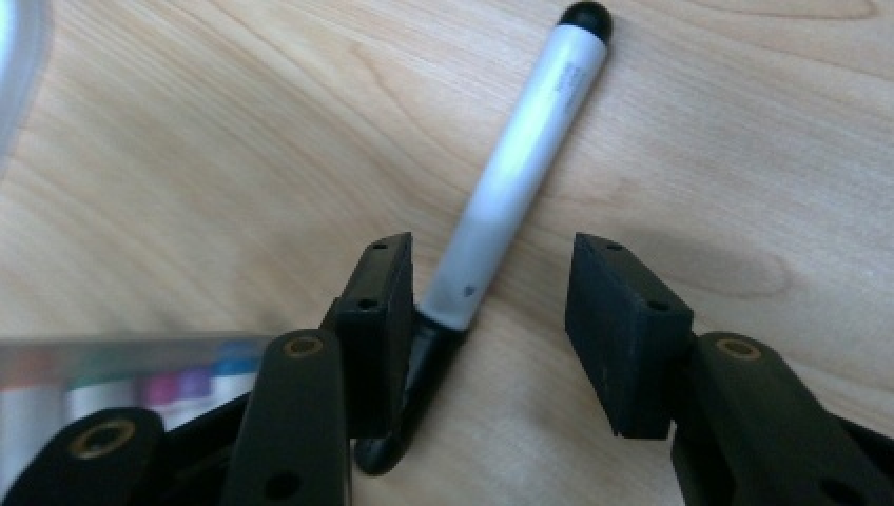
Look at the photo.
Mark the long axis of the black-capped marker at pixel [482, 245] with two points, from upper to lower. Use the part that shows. [594, 2] and [374, 476]
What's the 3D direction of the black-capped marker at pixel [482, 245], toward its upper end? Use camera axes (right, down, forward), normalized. (0.41, -0.91, -0.07)
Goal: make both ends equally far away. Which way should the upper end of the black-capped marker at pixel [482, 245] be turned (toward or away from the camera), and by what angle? turn it 2 degrees away from the camera
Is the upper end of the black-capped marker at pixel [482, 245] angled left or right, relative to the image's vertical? right
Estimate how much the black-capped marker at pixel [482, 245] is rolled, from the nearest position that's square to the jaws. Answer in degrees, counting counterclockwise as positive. -25
